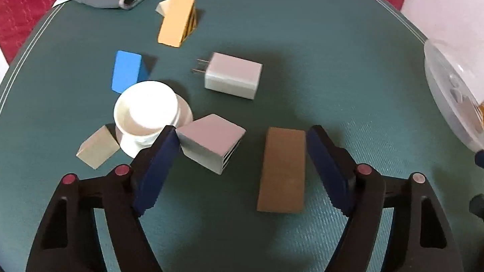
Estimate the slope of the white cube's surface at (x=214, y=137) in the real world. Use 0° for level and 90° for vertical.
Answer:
24 deg.
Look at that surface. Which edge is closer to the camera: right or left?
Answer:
Left.
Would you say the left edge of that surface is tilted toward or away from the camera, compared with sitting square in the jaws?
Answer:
Toward.
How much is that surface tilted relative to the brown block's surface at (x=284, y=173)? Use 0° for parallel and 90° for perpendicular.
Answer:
25 deg.
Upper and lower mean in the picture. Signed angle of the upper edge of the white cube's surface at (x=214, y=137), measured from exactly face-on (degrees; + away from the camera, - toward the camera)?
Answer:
48
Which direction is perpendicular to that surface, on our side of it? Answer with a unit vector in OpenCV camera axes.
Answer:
x=0.20, y=-0.74, z=-0.64
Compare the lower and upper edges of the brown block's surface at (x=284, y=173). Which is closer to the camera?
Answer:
Lower.
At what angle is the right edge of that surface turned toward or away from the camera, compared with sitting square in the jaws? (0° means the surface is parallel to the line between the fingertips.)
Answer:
3 deg away.
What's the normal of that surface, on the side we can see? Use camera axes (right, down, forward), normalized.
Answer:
x=0.07, y=-0.43, z=-0.90
